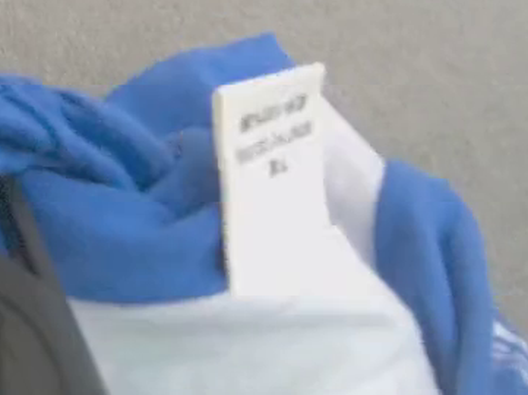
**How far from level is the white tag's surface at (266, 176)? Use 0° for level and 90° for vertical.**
43 degrees

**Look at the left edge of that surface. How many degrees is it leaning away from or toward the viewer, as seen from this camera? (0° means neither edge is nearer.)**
57 degrees toward the viewer

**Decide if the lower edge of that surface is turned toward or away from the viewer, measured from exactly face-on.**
away from the viewer

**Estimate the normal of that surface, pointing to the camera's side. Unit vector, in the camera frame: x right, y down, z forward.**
x=0.83, y=0.12, z=-0.54

